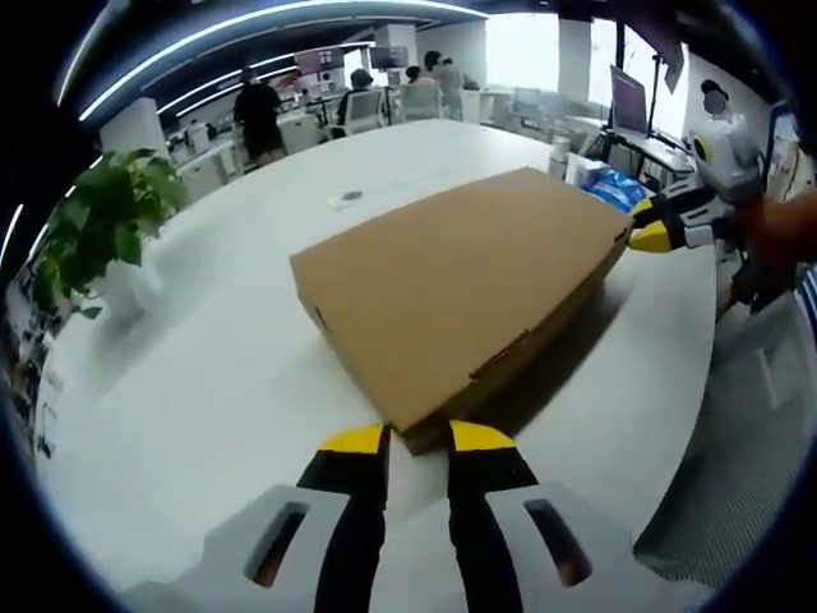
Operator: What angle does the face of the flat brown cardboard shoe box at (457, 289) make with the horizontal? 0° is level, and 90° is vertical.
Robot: 1 deg
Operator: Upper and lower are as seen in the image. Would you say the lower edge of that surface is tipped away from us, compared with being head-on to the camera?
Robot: no
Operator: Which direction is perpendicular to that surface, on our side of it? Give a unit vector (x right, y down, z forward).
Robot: x=-0.08, y=-0.65, z=-0.76
